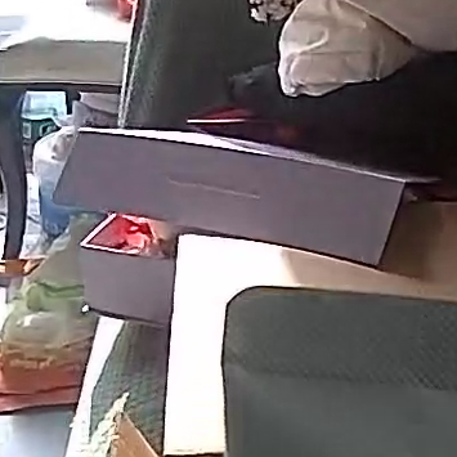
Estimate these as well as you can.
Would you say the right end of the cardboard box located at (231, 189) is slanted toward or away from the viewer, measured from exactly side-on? Toward the viewer.
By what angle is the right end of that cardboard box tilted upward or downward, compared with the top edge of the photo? Downward by 11 degrees.
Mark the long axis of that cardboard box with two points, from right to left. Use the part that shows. (400, 228) and (60, 160)
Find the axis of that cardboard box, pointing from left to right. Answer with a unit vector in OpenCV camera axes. x=0.91, y=0.22, z=-0.36
